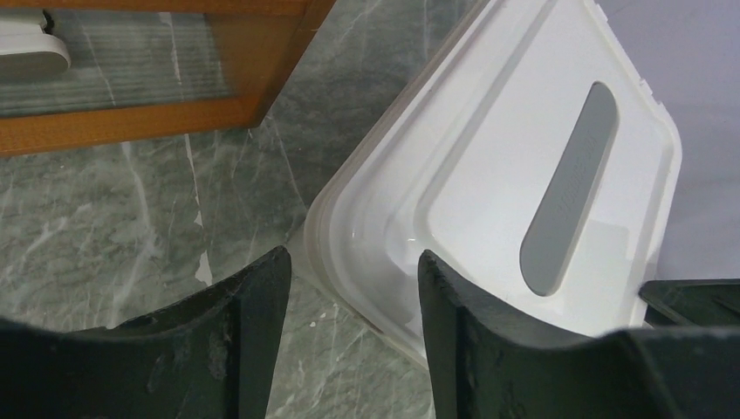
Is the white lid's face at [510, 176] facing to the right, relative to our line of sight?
Yes.
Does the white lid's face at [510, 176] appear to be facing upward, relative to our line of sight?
Yes.
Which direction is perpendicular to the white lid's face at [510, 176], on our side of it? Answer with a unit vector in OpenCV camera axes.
(0.50, -0.13, -0.85)
